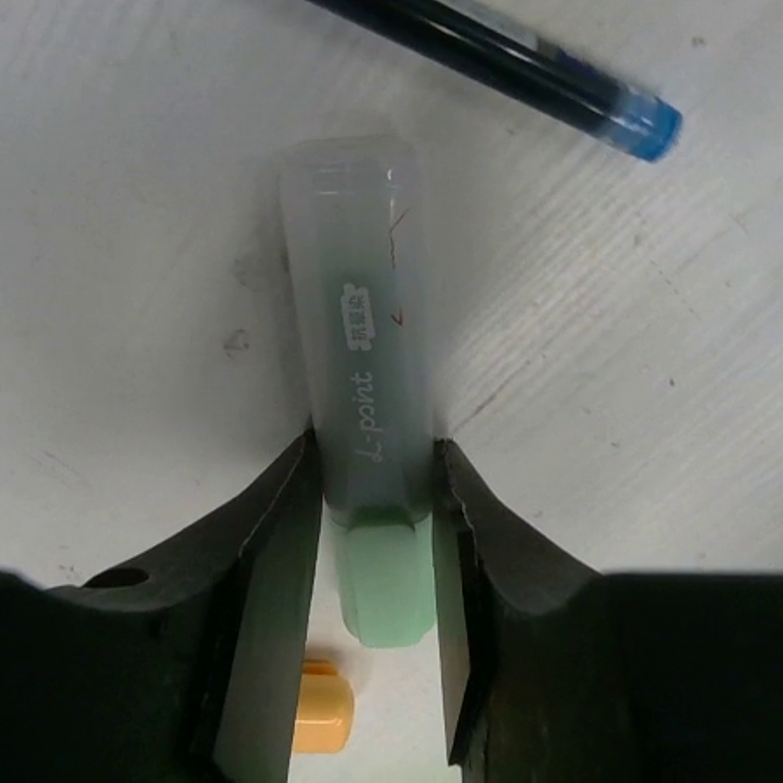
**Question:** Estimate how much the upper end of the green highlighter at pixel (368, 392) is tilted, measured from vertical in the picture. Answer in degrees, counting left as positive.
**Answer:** 5

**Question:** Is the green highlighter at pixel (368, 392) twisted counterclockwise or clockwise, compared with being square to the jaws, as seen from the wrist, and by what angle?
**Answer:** 3° counterclockwise

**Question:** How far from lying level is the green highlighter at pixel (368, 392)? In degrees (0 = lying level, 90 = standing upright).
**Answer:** 4°

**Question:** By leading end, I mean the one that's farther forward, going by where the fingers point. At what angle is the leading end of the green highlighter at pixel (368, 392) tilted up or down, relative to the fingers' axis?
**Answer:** 69° up

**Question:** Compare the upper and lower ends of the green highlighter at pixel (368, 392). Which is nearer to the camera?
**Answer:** the upper end

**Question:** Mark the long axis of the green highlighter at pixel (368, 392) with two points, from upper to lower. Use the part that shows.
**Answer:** (347, 140) and (389, 647)

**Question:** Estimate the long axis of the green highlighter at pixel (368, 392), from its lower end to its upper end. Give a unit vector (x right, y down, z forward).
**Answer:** (-0.05, -0.85, -0.52)

